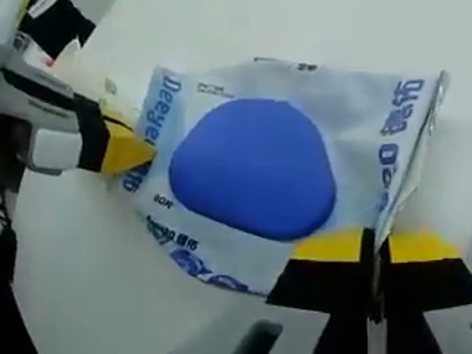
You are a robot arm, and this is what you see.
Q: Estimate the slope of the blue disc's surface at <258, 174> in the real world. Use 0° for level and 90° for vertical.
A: 3 deg
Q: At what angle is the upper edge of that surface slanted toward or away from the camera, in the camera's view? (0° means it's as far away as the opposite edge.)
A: Away by 19 deg
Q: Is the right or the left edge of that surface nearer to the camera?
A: Right
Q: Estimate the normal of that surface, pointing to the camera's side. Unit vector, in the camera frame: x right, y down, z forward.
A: [-0.59, -0.27, -0.76]
